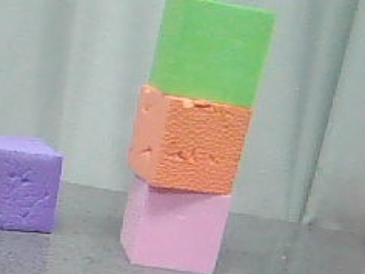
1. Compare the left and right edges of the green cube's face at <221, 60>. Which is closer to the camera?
Left.
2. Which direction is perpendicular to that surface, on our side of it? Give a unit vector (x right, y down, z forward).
(0.18, 0.19, -0.97)
